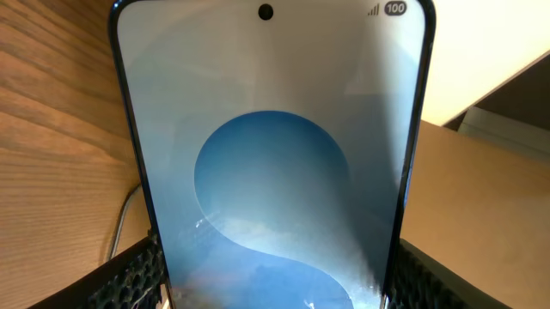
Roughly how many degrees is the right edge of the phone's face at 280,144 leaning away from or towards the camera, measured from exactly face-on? towards by 3 deg
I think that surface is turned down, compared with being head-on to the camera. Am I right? yes
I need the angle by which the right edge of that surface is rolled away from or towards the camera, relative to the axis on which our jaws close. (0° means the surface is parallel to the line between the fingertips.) towards by 3 deg
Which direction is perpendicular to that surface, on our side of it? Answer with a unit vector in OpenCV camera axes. [-0.06, 0.33, -0.94]
